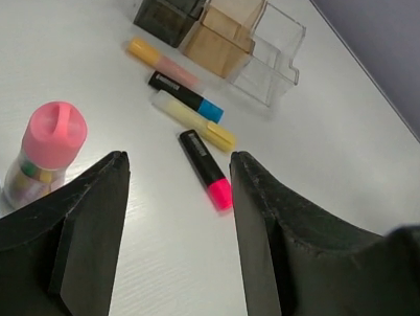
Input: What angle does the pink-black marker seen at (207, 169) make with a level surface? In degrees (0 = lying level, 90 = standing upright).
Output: 1 degree
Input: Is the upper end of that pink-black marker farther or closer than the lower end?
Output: farther
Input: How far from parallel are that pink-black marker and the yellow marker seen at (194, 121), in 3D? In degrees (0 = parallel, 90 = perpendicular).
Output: 33 degrees
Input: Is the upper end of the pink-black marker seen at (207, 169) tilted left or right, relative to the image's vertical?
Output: left
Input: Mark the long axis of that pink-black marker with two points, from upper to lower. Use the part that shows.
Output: (184, 131) and (230, 207)
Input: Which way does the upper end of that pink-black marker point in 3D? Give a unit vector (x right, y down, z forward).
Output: [-0.51, -0.83, 0.21]
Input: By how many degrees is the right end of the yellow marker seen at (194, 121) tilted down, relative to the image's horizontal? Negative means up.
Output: 33
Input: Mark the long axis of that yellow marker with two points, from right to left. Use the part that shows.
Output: (234, 147) and (154, 95)
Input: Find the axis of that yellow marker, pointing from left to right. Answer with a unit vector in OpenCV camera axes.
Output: [0.83, 0.53, 0.14]
